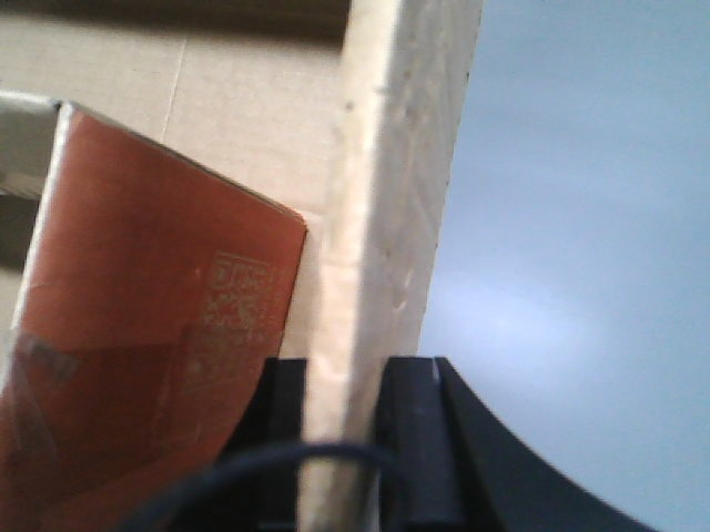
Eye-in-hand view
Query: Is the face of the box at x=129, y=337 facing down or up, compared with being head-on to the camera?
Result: Down
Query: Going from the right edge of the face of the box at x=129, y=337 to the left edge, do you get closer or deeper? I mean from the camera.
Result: Closer
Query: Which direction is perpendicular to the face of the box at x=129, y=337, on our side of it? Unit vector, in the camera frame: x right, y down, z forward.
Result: x=0.94, y=0.21, z=-0.27
